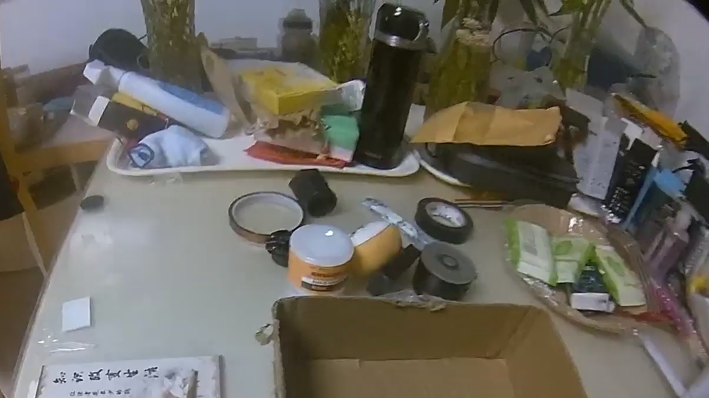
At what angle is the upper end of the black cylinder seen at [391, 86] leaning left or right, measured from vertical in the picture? right by 10 degrees
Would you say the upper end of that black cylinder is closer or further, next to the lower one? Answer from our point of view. closer
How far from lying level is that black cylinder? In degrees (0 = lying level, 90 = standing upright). 88 degrees
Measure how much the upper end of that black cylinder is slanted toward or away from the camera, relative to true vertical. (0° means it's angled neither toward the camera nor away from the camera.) toward by 2 degrees
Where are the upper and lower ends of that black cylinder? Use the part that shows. [403, 6] and [376, 168]
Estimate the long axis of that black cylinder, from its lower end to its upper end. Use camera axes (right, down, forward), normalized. [0.17, -0.82, -0.55]
